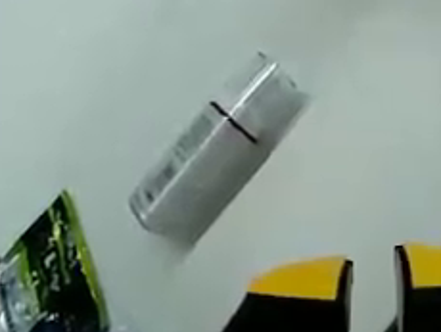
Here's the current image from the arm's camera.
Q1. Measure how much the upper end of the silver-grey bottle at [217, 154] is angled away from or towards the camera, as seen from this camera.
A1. Towards the camera by 5 deg.

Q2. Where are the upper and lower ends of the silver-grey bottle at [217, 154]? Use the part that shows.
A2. [288, 75] and [150, 234]

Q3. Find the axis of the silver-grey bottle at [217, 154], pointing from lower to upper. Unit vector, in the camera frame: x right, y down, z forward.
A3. (0.66, -0.74, -0.10)

